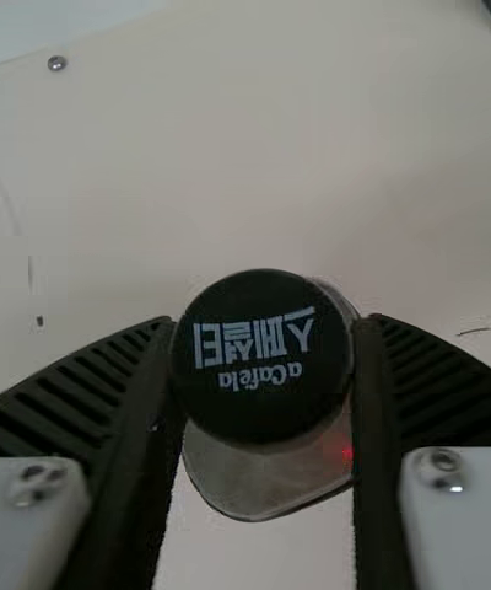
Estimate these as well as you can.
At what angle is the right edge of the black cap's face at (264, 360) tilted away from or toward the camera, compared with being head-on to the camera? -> toward the camera by 7°
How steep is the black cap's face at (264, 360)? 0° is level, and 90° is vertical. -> 4°
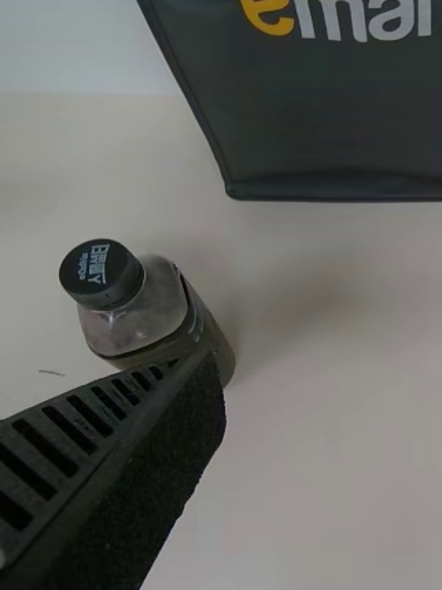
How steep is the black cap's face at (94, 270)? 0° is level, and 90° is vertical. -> 3°
